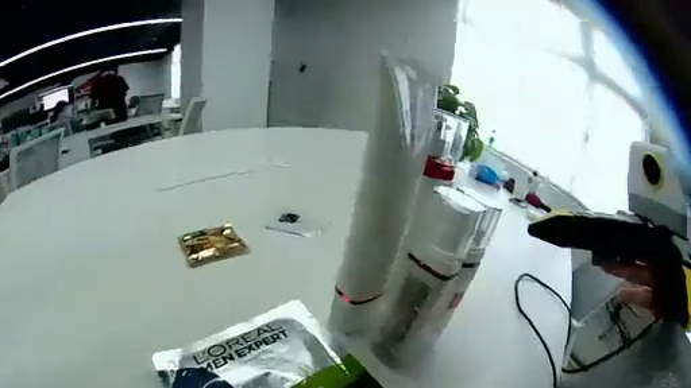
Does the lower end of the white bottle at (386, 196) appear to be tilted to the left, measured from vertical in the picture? Yes.
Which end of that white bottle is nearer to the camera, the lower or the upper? Upper.
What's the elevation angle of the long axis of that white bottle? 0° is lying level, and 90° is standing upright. 88°.
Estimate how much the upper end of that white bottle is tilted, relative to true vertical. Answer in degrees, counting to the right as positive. 0
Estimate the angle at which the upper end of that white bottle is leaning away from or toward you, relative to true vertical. 2° toward.
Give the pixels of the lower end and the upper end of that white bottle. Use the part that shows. (345, 334) and (410, 60)
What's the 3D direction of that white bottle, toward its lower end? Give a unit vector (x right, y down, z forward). (-0.18, 0.92, 0.35)
